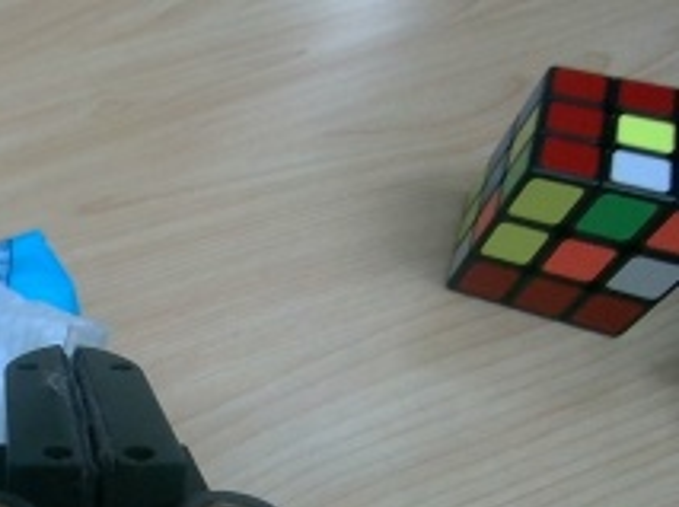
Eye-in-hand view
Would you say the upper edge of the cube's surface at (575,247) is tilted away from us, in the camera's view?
no

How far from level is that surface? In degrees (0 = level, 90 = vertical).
88°

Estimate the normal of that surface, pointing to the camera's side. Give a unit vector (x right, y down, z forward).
(-0.18, 0.65, -0.74)

